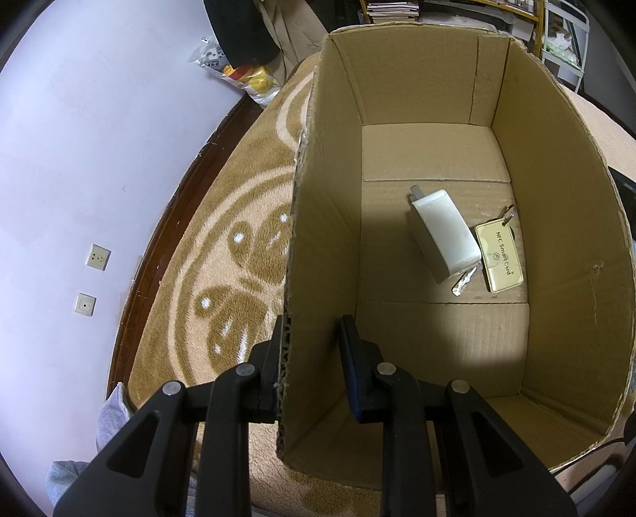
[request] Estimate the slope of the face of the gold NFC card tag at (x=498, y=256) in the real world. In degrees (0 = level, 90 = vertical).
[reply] 10 deg
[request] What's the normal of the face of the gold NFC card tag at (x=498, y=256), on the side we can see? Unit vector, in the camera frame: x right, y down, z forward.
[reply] [-0.29, -0.16, -0.94]
